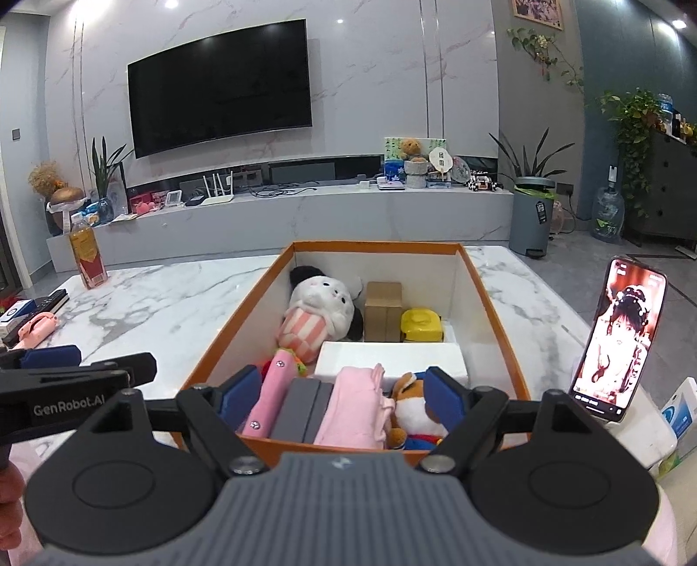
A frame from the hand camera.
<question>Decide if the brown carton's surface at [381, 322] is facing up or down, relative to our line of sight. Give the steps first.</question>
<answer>Normal (right, down, forward): [-0.14, 0.41, -0.90]
Result: down</answer>
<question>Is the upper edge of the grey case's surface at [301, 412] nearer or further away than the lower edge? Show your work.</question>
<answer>Normal (right, down, forward): [-0.09, -0.93, -0.35]
Result: further away</answer>
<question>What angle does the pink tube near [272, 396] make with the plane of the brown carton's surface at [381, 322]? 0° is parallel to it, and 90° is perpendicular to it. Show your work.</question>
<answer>Ends: upper [290, 351]; lower [255, 440]
Axis, lower to upper (right, down, forward): [0.10, -0.45, 0.89]
Other normal: [-0.14, 0.41, -0.90]
Result: 87°</answer>
